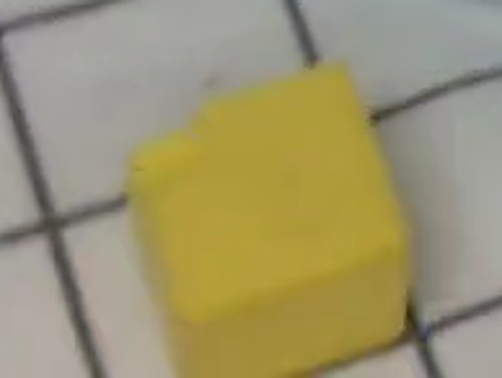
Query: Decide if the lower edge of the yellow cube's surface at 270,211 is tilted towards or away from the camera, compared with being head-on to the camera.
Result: Towards
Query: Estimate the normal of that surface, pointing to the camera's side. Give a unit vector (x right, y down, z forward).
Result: x=-0.01, y=-0.48, z=-0.88
